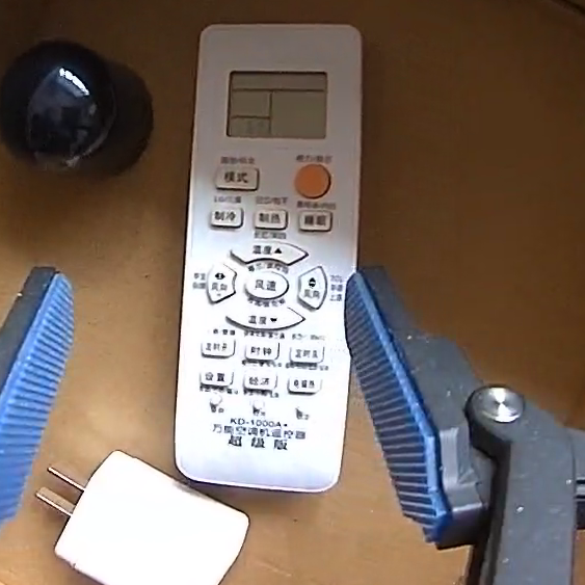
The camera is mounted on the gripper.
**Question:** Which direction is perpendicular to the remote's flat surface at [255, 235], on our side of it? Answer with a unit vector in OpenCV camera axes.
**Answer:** [-0.09, 0.08, -0.99]

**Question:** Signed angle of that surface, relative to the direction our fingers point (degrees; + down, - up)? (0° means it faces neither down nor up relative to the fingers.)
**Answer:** -26

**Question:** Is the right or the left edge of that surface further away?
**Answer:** left

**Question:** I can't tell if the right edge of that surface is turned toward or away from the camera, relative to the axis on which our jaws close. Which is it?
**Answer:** toward

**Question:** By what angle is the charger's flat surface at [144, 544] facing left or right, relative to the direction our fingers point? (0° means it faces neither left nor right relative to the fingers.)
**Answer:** left by 9°

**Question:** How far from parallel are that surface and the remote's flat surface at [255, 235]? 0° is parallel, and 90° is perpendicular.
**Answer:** 4°

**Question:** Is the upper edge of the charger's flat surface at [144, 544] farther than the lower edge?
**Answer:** no

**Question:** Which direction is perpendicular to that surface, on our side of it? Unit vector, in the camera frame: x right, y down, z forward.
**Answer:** [-0.01, 0.10, -0.99]

